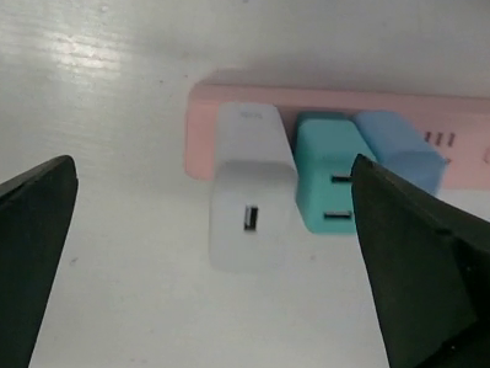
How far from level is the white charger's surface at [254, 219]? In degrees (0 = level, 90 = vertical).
2 deg.
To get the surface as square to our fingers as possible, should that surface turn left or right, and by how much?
Turn it 4 deg left.
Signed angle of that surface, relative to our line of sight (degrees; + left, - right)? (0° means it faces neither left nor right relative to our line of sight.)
-7
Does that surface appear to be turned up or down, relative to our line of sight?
Down.
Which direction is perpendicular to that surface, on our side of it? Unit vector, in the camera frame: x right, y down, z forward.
(0.08, 0.55, -0.83)
